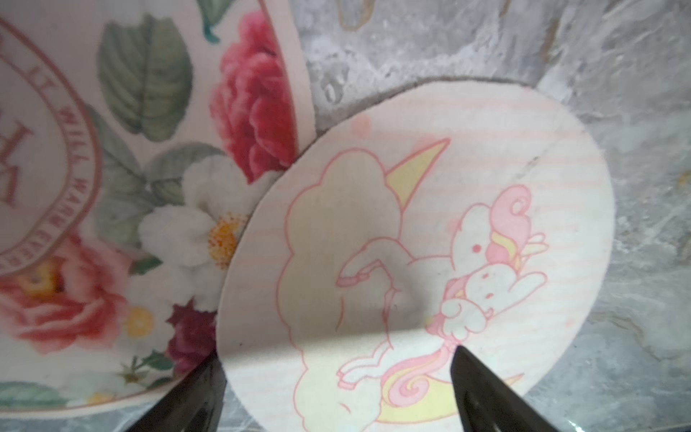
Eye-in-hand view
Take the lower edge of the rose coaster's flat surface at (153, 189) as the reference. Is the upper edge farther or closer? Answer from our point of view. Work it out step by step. Normal (right, down, forward): [0.21, 0.35, -0.91]
Result: closer
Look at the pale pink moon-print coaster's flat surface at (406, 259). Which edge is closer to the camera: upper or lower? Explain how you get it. Normal (right, down, forward): [0.20, 0.36, -0.91]
Result: the upper edge
